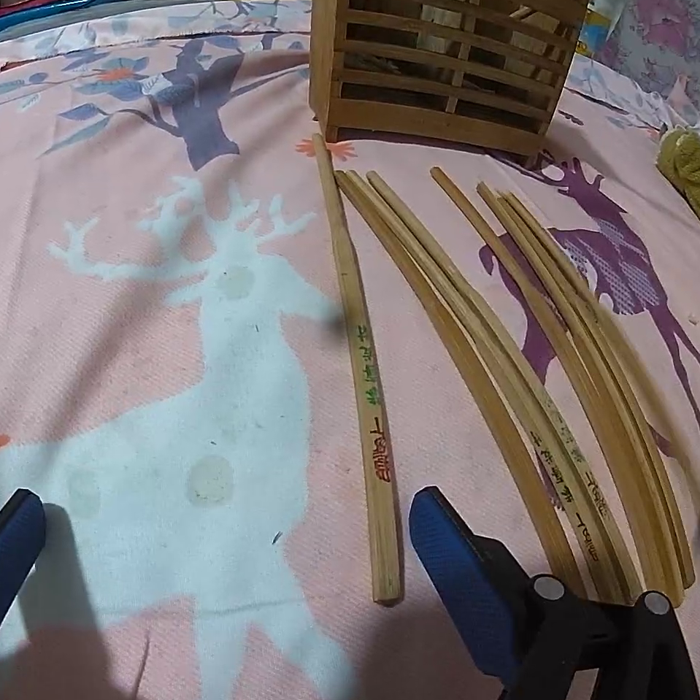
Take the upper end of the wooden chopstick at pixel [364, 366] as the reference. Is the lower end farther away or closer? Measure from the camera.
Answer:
closer
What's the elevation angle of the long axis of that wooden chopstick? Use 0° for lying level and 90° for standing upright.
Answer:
0°
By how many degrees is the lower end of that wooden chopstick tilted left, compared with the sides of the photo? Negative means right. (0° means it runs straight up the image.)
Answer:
-9
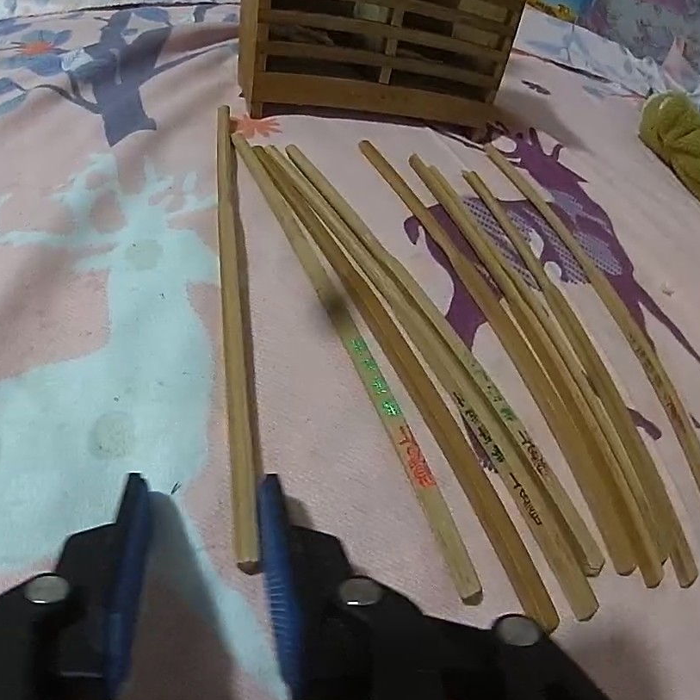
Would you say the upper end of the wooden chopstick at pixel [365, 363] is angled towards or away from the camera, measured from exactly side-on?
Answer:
away
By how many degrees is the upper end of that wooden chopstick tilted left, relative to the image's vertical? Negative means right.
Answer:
27
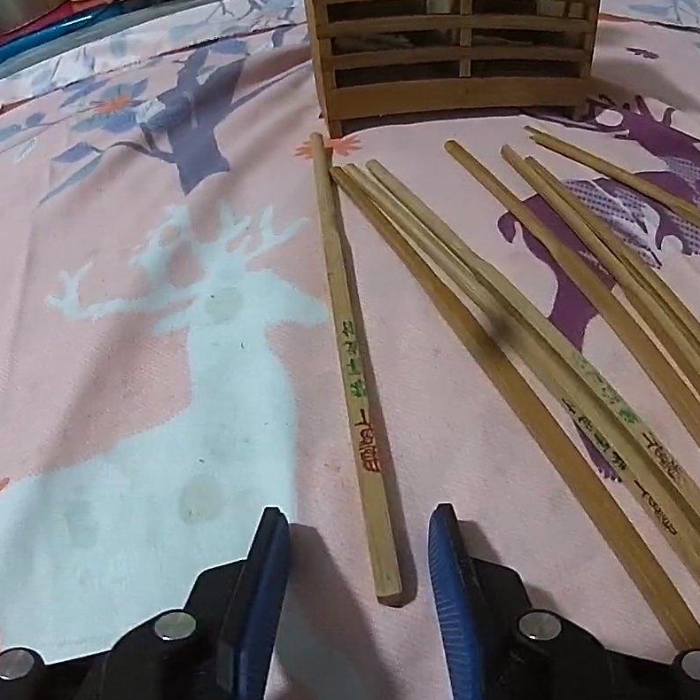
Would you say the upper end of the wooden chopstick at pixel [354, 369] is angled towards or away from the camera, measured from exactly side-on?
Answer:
away
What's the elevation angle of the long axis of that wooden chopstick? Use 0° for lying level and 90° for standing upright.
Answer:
0°
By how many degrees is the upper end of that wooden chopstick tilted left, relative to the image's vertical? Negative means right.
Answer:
9
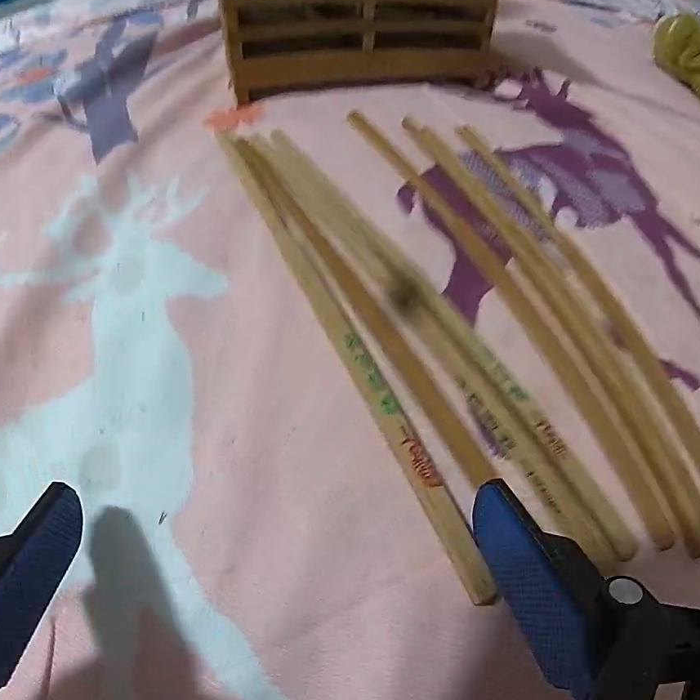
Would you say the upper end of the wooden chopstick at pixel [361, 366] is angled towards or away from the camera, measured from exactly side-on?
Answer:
away
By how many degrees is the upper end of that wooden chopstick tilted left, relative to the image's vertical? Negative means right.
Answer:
29
